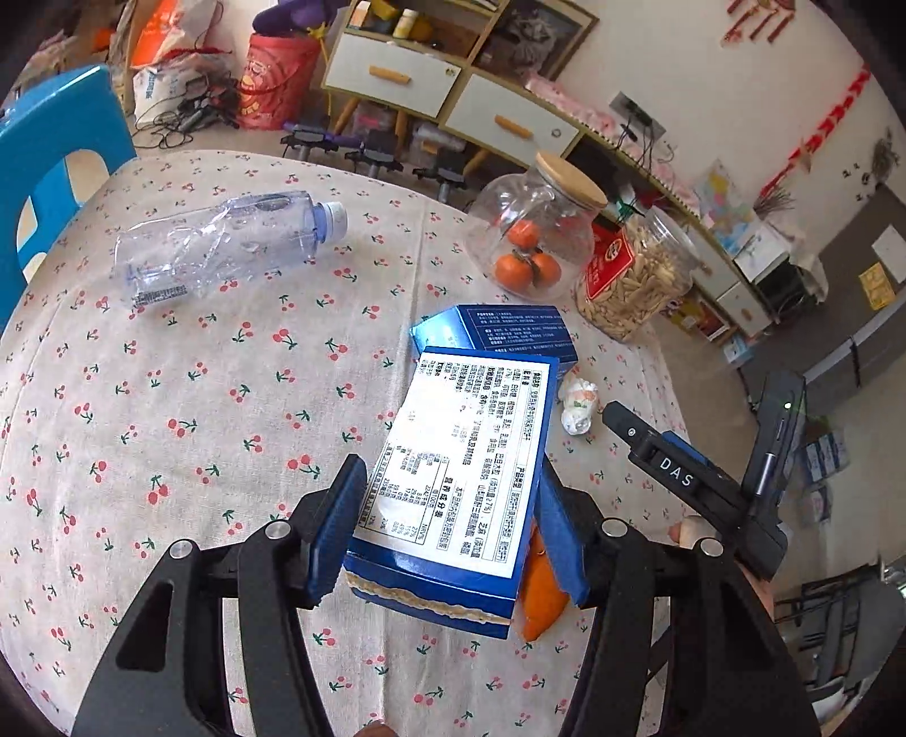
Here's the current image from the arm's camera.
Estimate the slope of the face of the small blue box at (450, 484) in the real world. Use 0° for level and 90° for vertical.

37°

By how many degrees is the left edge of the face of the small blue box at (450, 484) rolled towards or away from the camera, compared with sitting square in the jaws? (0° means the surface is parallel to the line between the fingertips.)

Away by 12°

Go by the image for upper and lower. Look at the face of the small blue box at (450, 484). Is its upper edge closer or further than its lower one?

Further

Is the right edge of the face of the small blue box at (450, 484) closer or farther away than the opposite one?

Closer

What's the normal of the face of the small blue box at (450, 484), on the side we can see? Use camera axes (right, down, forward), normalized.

[-0.18, -0.68, -0.71]

